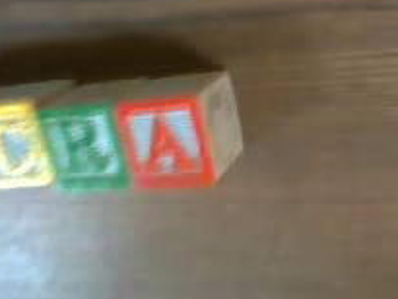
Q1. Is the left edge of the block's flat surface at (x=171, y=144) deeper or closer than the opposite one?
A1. Deeper

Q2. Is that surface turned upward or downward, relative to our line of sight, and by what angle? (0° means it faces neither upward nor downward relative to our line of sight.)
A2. 24° downward

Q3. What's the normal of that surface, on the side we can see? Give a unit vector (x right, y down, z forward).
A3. [-0.34, 0.38, -0.86]

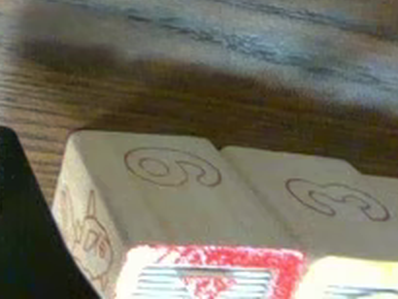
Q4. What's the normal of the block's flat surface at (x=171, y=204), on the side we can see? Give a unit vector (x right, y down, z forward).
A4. [0.29, -0.81, -0.50]

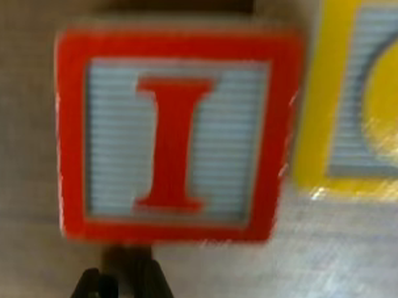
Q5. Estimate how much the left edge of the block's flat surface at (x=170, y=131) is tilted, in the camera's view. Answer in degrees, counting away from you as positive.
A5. -3

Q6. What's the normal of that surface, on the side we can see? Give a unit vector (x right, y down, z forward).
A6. [0.11, 0.36, -0.92]

